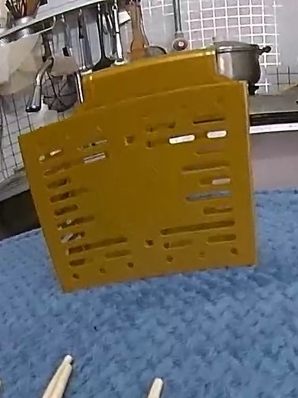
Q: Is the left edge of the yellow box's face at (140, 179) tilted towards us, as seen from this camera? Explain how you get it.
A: Normal (right, down, forward): x=-0.21, y=0.28, z=-0.94
Result: no
